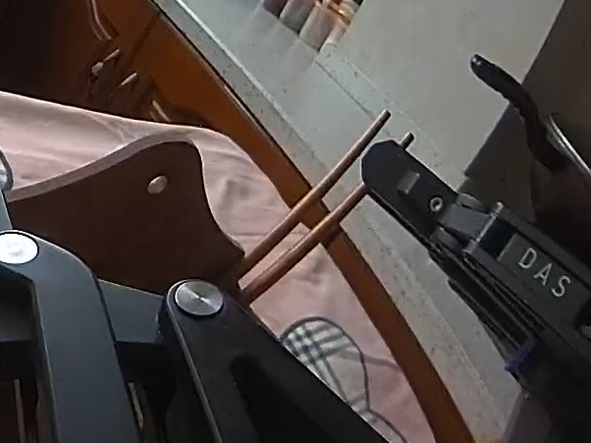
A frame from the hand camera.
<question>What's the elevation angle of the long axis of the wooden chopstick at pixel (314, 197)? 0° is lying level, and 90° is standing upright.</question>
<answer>62°</answer>
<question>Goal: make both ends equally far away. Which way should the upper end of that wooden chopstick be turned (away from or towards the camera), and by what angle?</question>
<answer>turn it towards the camera by 8°</answer>
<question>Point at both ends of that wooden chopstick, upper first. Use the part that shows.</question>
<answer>(388, 111) and (231, 276)</answer>
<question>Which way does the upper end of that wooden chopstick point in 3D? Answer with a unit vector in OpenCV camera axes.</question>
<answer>[0.73, -0.68, 0.09]</answer>
